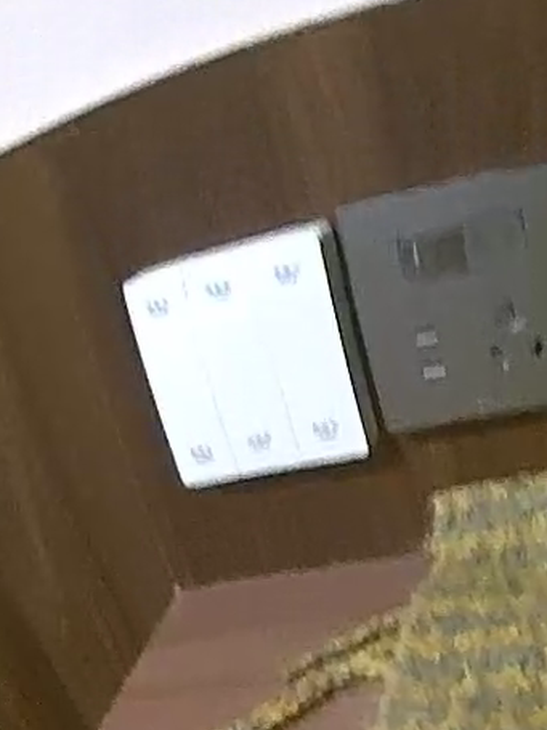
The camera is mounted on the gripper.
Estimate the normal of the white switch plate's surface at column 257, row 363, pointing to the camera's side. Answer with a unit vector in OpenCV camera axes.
(-0.38, 0.37, -0.84)
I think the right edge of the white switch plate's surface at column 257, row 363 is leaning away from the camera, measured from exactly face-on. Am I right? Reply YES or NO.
NO
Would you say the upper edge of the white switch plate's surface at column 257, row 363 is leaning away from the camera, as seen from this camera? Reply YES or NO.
NO
